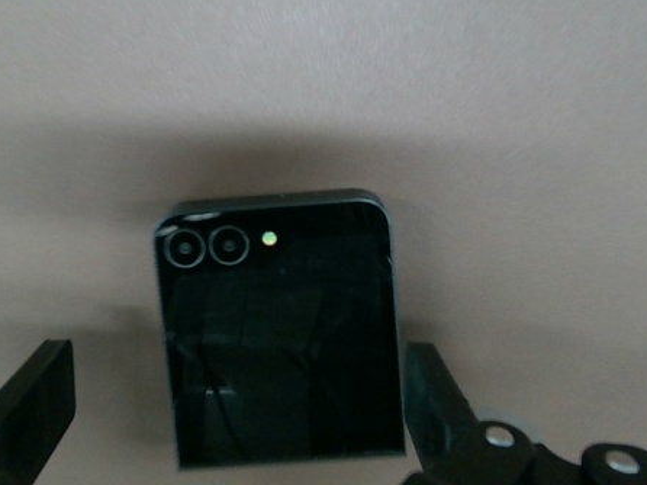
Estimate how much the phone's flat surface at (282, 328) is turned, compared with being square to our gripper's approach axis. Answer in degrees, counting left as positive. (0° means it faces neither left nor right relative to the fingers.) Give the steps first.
Normal (right, down, forward): x=0.04, y=0.25, z=-0.97
Fingers: x=-0.08, y=-0.26, z=0.96
Result: 2
